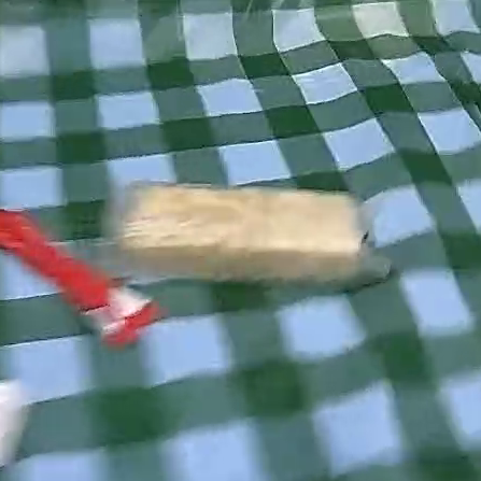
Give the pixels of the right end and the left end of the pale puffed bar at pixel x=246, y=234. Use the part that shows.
x=378, y=243 and x=115, y=223

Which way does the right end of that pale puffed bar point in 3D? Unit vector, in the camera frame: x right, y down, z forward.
x=1.00, y=0.08, z=0.03

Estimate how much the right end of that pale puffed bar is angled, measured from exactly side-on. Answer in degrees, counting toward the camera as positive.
-2

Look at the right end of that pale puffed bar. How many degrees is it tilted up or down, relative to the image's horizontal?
5° down

